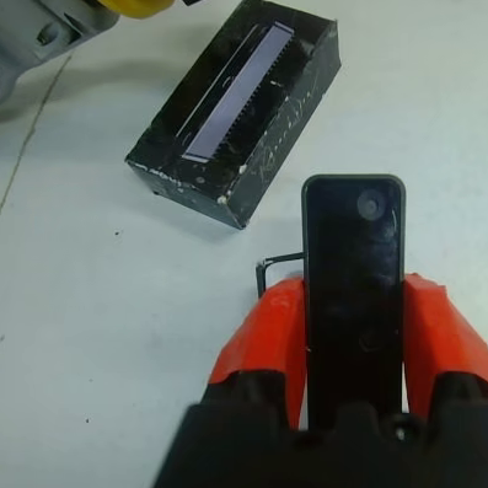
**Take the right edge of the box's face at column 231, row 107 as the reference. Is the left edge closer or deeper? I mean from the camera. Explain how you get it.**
Normal (right, down, forward): x=-0.30, y=-0.45, z=-0.84
Result: Deeper

